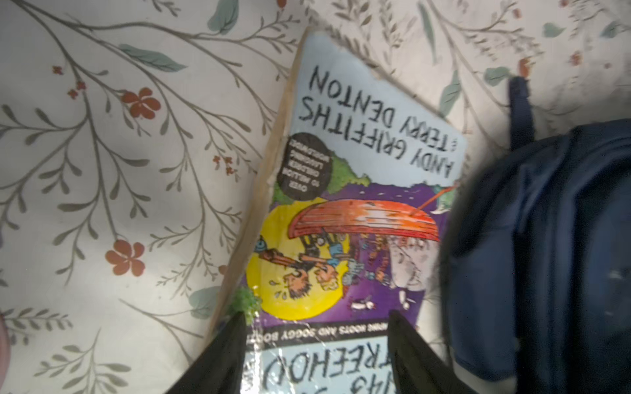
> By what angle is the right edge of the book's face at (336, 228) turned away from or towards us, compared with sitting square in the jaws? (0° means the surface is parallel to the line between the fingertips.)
away from us by 21 deg
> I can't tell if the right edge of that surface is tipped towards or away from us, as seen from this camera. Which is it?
away from us
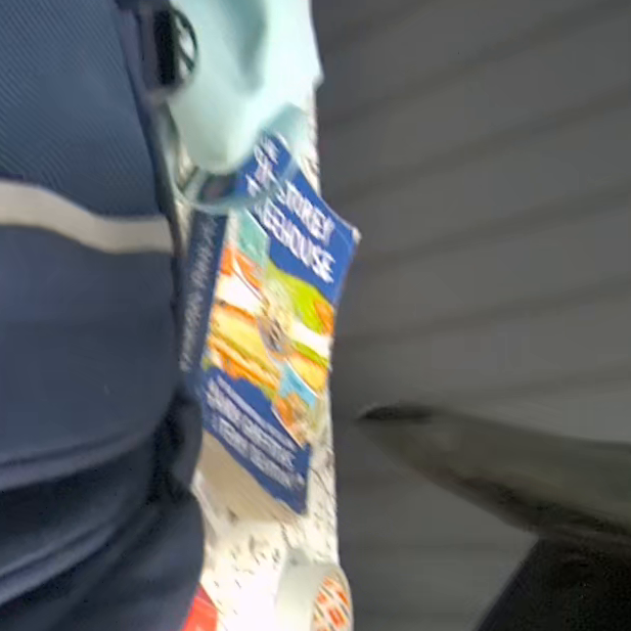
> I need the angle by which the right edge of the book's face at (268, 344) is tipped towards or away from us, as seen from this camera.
away from us by 66 deg
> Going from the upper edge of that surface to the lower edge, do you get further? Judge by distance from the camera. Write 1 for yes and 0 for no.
0
